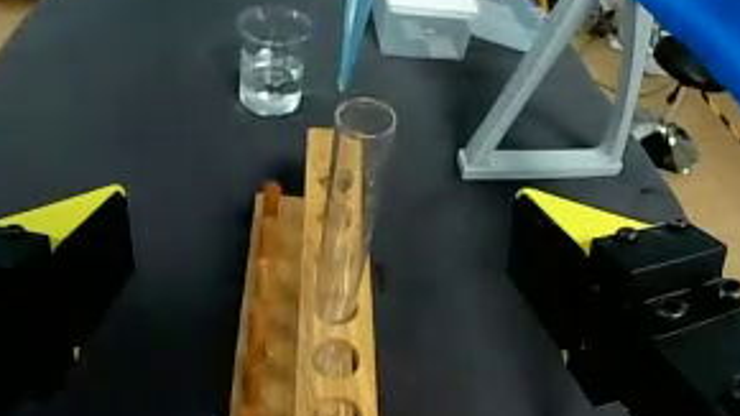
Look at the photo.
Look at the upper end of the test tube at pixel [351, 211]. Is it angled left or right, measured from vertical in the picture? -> Right.
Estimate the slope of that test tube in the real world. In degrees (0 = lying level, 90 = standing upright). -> 87°.
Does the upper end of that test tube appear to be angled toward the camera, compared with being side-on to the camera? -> Yes.
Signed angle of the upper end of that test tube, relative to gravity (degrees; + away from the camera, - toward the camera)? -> 3
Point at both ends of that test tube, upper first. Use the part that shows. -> [369, 98] and [331, 323]
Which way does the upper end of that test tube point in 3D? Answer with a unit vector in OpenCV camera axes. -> [0.13, -0.69, -0.71]
